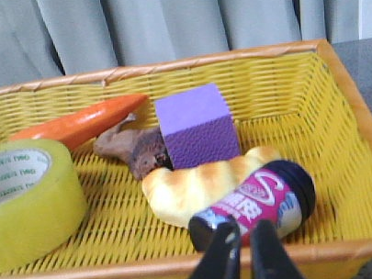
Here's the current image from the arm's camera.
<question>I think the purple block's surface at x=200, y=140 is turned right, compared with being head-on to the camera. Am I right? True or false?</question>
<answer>True.</answer>
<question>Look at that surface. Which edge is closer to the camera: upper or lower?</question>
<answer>The upper edge.</answer>
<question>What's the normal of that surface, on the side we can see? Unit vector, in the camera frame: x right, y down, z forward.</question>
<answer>[0.16, 0.49, -0.86]</answer>
